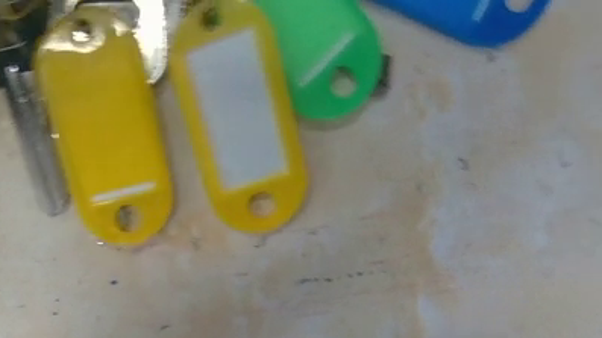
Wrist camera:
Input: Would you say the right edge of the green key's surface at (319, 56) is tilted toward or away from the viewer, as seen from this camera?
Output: Away.
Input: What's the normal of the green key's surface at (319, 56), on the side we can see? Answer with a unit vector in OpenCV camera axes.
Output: x=0.26, y=0.11, z=-0.96
